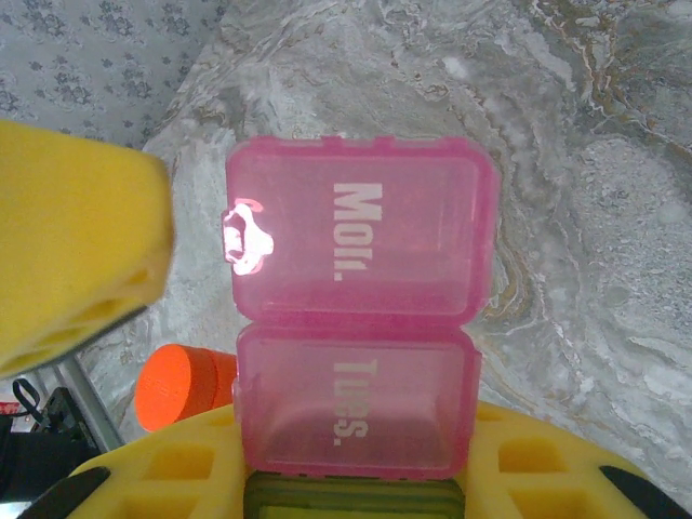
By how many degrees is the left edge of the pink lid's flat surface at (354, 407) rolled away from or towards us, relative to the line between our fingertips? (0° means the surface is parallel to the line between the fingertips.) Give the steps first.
Normal (right, down, forward): x=-0.03, y=0.20, z=-0.98
Line between the fingertips: x=1.00, y=-0.02, z=-0.01
Result: away from us by 1°
